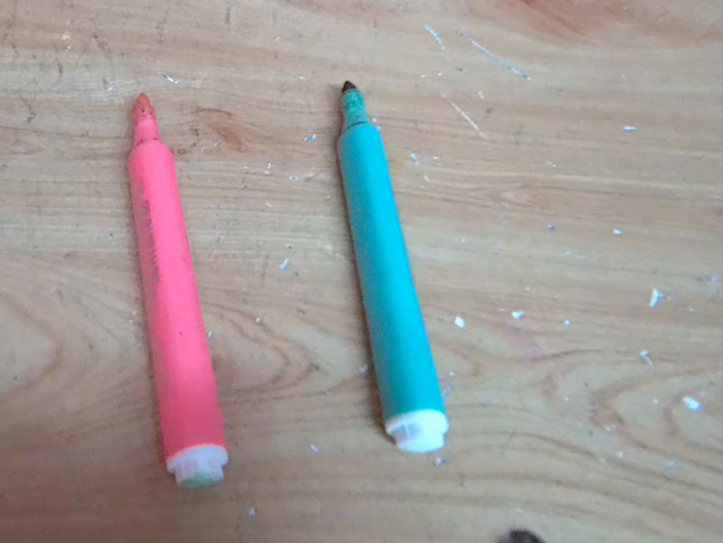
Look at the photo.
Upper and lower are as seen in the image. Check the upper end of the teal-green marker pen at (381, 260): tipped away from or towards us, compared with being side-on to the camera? away
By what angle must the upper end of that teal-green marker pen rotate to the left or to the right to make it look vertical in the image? turn it right by 11°
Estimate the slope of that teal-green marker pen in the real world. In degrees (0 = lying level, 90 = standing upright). 0°
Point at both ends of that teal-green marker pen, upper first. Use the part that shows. (348, 82) and (418, 452)
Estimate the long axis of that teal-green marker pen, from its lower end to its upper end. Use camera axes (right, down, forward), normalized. x=-0.14, y=-0.85, z=0.51
